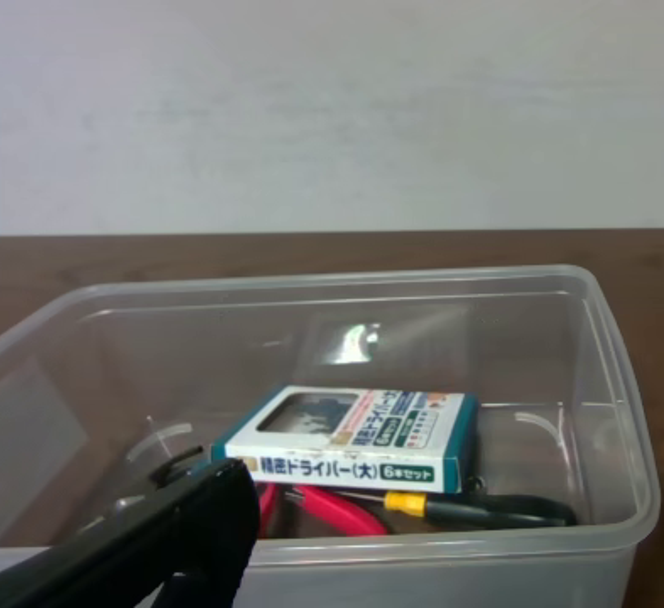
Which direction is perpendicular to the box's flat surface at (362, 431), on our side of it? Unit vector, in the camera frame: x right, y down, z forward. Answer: [-0.10, -0.94, -0.31]
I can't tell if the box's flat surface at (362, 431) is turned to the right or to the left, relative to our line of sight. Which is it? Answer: Left
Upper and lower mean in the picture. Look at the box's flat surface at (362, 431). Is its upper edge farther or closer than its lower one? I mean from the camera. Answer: Farther
